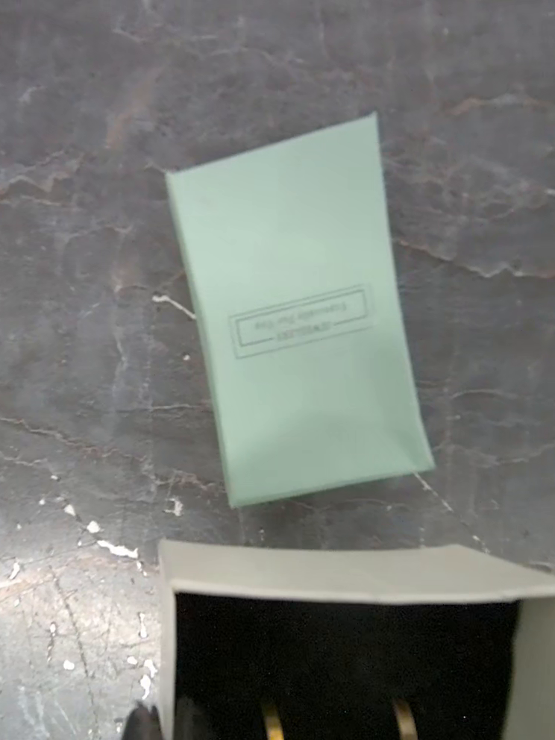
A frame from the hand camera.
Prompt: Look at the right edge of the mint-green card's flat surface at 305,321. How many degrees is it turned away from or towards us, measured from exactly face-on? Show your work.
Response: Normal (right, down, forward): x=0.09, y=-0.03, z=-1.00
Result: 8° away

